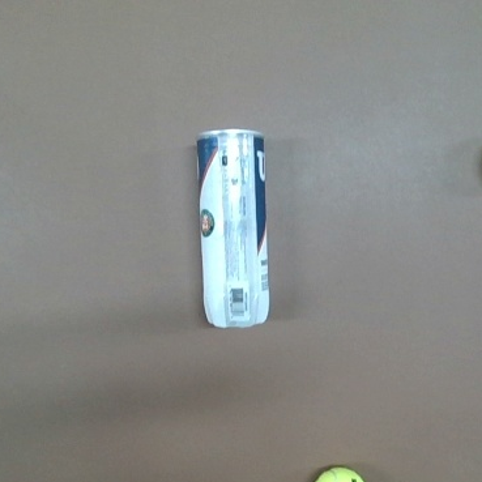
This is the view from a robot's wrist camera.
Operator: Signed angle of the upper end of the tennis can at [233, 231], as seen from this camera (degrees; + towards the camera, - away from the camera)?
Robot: 2
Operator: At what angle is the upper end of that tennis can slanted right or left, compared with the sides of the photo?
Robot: 4 deg left
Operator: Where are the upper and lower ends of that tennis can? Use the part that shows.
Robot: [227, 130] and [239, 327]
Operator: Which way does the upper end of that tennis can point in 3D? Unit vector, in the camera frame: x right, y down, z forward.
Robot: x=-0.06, y=-1.00, z=-0.05
